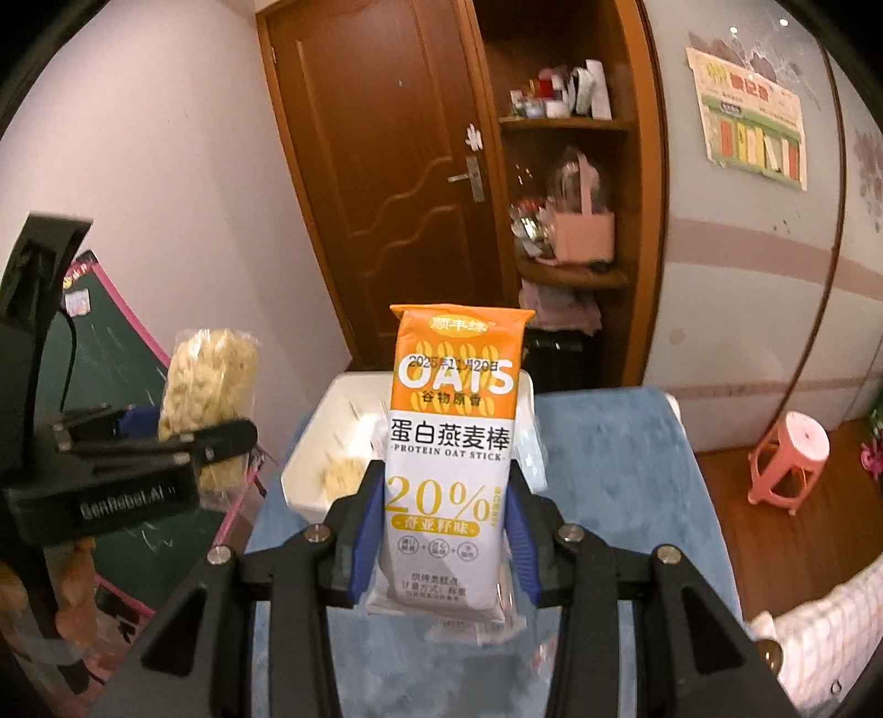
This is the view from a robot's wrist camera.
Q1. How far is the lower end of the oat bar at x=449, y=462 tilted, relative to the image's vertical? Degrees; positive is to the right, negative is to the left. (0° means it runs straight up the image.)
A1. -6

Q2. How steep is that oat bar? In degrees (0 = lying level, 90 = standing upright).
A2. 44°.

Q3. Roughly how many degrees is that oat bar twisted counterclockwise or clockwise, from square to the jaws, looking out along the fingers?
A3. CW by 6°.

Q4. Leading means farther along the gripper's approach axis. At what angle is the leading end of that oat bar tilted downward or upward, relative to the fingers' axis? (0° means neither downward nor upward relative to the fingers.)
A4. Up by 72°.

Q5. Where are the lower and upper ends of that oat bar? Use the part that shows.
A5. x=431, y=618 and x=465, y=303

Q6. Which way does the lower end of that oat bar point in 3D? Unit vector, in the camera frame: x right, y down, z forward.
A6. [-0.10, 0.99, -0.11]

